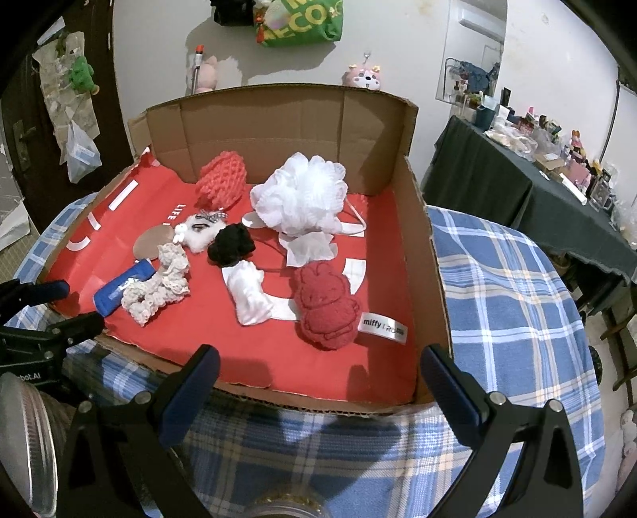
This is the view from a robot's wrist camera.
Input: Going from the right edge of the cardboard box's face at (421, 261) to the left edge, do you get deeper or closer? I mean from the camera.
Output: deeper
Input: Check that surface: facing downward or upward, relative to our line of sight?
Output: up
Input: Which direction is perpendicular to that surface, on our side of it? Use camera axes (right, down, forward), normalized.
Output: x=-0.99, y=-0.15, z=0.04
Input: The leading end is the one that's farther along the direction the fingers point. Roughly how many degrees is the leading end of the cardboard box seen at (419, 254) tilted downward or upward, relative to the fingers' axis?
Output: 37° up
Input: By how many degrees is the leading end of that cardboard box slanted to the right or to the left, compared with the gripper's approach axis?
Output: 10° right
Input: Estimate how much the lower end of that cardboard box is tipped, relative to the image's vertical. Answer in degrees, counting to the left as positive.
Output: -10
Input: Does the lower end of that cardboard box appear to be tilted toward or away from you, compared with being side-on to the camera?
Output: toward
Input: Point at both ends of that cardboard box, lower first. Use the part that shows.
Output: (431, 354) and (396, 156)
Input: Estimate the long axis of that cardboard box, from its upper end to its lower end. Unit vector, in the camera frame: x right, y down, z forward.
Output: x=-0.14, y=0.74, z=-0.66
